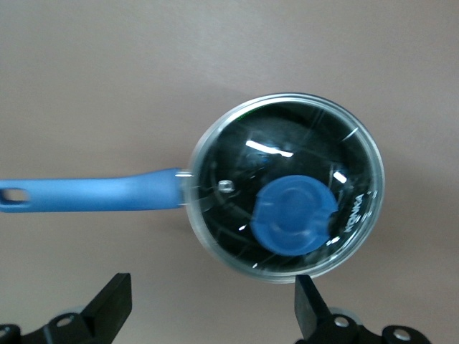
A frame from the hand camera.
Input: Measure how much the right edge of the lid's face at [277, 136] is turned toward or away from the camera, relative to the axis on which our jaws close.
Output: 0°
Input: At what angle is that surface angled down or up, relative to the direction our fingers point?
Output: 5° down
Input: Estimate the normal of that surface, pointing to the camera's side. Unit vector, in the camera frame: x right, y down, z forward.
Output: x=-0.01, y=0.17, z=-0.99
